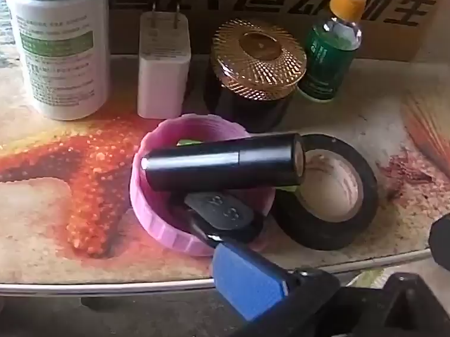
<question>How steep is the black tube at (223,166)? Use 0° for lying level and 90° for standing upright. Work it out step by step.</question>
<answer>Ends: right (303,155); left (142,176)
Axis, left to right (right, down, forward): [0.92, -0.11, -0.37]
Up: [0.21, -0.53, -0.82]
Result: 34°</answer>
